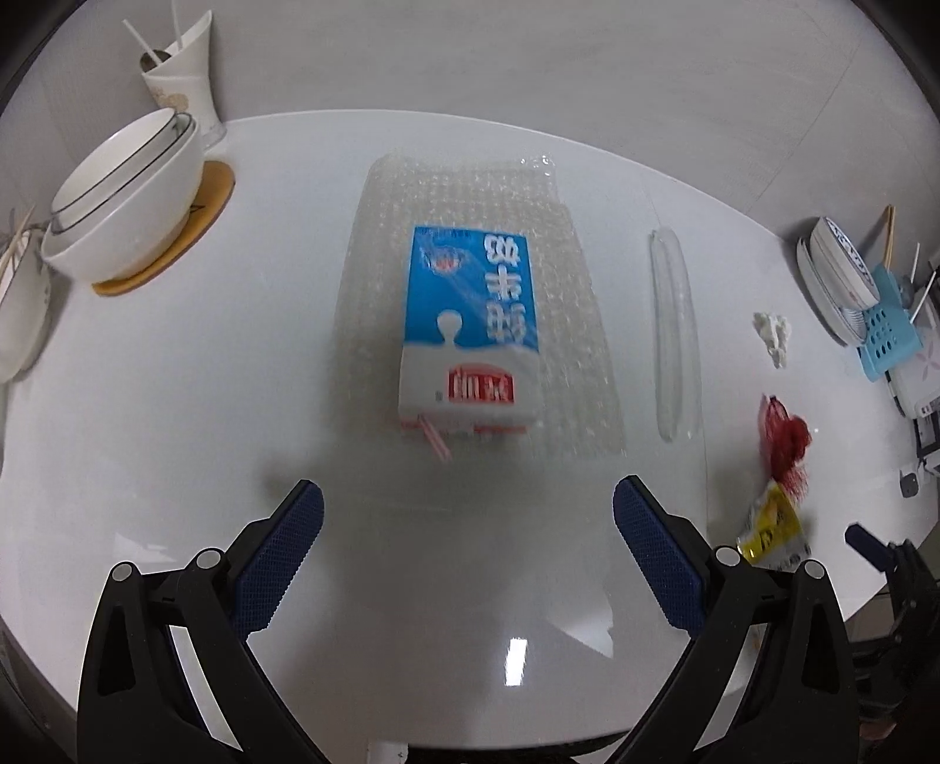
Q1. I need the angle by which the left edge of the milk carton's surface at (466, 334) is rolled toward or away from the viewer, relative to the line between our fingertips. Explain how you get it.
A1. Normal (right, down, forward): (0.13, -0.35, -0.93)
Line between the fingertips: (1.00, 0.01, 0.02)
Result: toward the viewer by 6°

